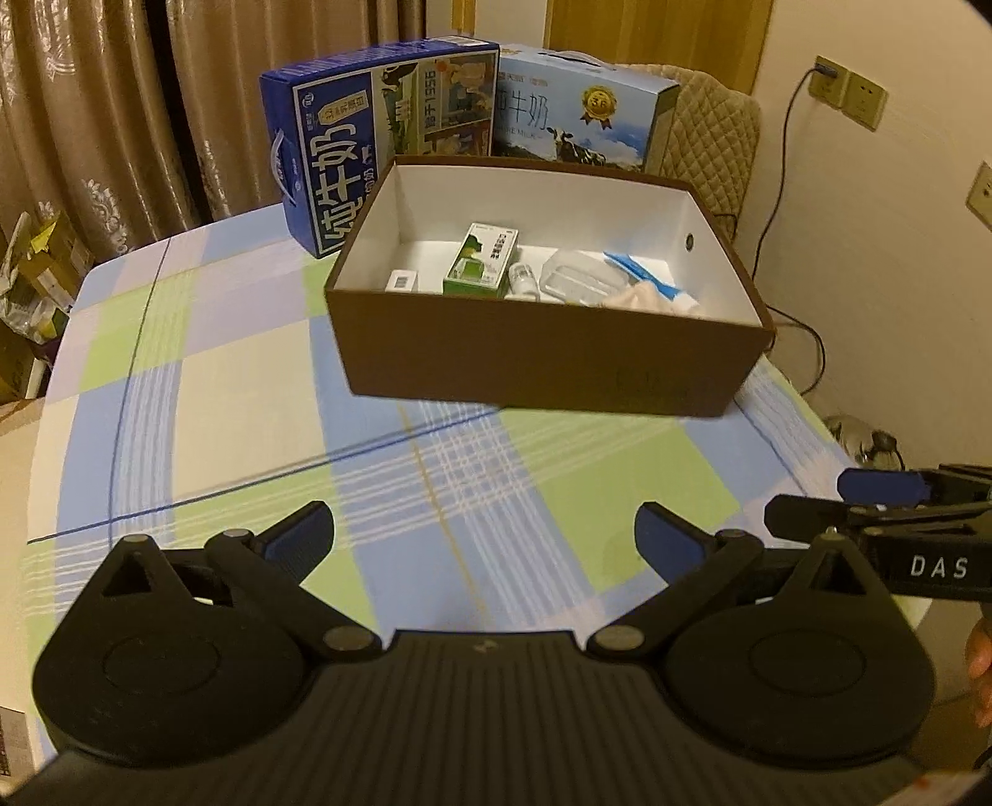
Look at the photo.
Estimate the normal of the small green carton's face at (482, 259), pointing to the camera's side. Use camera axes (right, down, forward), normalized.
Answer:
[0.06, -0.59, -0.80]
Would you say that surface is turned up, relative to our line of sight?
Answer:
Yes.
